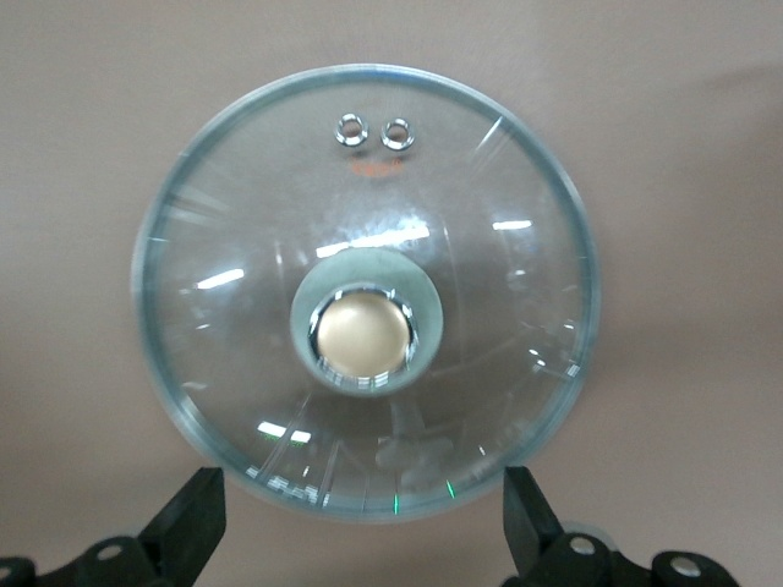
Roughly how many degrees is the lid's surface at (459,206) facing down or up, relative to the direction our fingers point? down by 6°
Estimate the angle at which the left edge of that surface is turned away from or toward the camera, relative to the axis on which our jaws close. toward the camera by 2°
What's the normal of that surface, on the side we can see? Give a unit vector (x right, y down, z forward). x=0.02, y=0.17, z=-0.98
